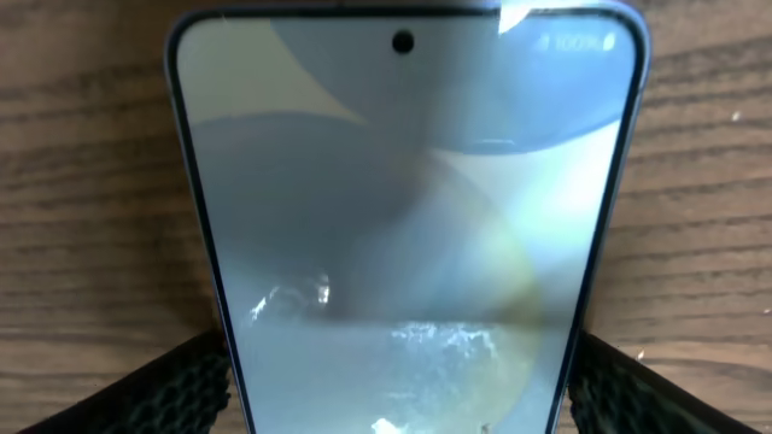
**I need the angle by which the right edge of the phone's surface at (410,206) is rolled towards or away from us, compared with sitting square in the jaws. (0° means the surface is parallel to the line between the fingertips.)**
towards by 1 deg

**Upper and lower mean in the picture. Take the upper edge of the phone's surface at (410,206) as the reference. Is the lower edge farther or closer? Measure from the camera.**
farther

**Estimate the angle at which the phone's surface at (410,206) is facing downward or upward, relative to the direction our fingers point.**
up by 1 deg

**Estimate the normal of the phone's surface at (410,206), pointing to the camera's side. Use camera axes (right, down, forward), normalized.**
x=-0.03, y=0.42, z=-0.91

